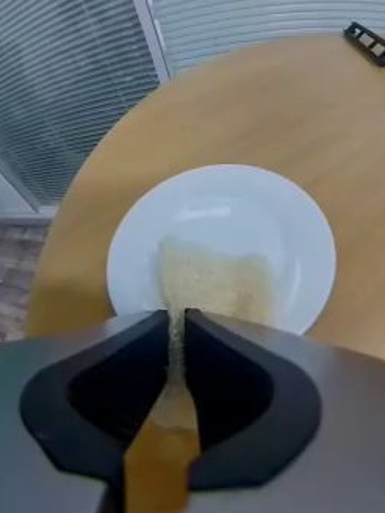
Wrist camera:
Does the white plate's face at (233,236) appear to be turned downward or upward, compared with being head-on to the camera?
Up.
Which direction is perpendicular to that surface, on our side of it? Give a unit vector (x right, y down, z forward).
(-0.21, -0.46, -0.86)
